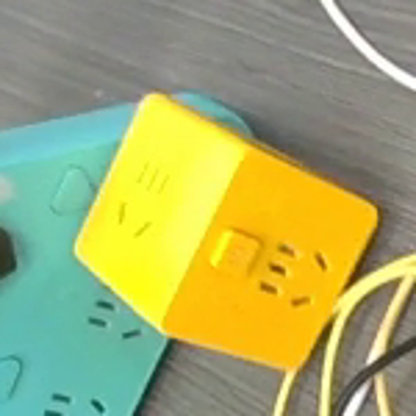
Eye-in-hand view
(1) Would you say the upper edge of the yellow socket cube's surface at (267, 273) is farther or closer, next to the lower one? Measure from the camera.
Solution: Closer
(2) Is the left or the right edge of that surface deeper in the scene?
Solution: The right edge
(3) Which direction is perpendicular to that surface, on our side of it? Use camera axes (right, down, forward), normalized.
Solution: [0.51, 0.34, -0.79]
